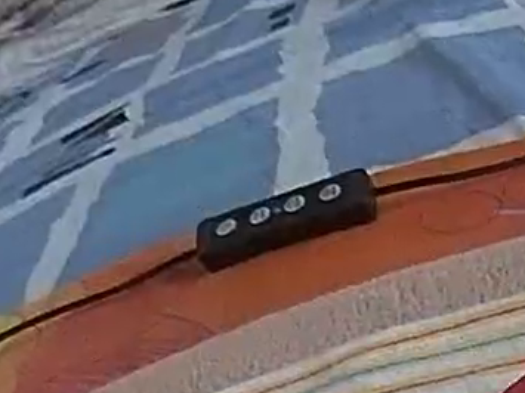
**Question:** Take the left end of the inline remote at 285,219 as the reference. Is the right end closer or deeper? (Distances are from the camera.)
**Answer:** Closer.

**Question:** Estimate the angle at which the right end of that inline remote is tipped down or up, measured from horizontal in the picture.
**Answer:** Up by 18°.

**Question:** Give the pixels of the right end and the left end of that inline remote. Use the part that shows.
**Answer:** 376,191 and 194,252

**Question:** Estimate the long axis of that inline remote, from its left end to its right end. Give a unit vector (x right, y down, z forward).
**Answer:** (0.91, -0.33, -0.27)

